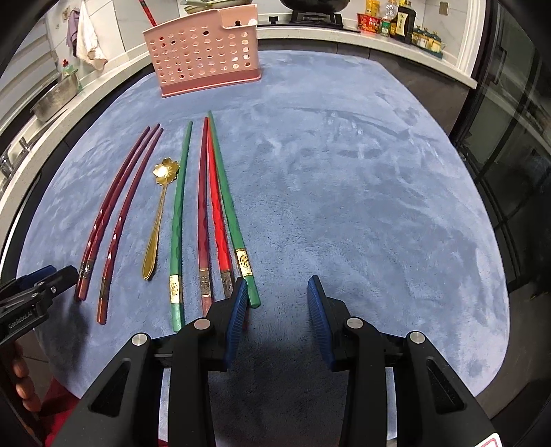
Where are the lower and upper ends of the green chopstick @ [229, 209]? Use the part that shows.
[256, 307] and [209, 111]

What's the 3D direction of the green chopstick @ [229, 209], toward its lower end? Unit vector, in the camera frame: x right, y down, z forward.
[0.30, 0.81, -0.50]

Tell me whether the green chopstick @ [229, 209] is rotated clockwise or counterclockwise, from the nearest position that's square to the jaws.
counterclockwise

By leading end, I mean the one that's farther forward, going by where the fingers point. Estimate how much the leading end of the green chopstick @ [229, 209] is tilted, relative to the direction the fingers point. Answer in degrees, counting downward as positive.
-45

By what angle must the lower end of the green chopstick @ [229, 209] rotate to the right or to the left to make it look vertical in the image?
turn it 13 deg to the left

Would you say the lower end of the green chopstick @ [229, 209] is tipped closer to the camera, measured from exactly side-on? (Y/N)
Y

